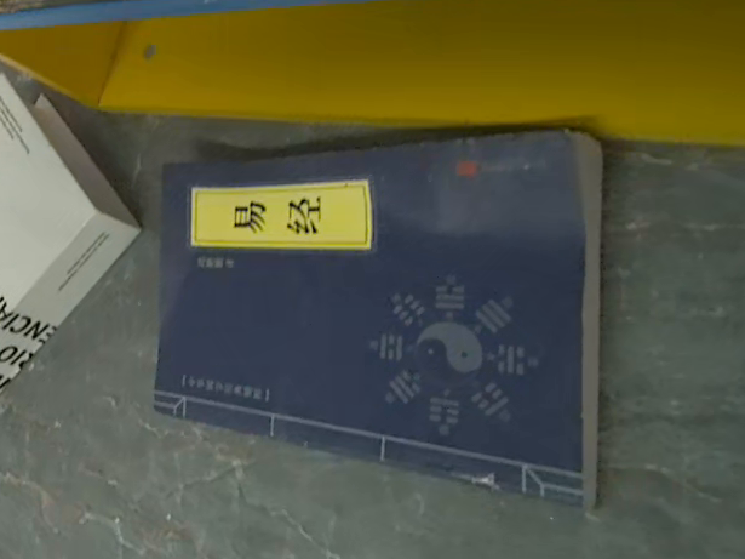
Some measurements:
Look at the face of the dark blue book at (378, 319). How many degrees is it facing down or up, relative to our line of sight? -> 10° up
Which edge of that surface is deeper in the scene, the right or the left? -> The left edge
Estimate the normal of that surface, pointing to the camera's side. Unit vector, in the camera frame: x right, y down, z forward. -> x=-0.45, y=-0.19, z=-0.87
